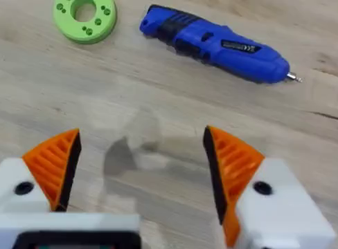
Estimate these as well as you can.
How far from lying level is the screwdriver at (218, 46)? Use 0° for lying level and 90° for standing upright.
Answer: 4 degrees
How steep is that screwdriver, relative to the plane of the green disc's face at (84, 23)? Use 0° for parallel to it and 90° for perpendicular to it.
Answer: 4 degrees
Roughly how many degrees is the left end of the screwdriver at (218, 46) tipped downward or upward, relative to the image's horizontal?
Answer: 23 degrees up
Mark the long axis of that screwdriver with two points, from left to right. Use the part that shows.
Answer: (144, 14) and (300, 82)
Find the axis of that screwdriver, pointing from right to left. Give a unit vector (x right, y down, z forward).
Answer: [-0.90, -0.44, 0.01]
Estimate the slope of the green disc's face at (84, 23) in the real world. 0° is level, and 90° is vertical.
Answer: 0 degrees
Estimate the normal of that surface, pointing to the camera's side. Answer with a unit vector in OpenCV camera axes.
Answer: [0.08, -0.05, -1.00]
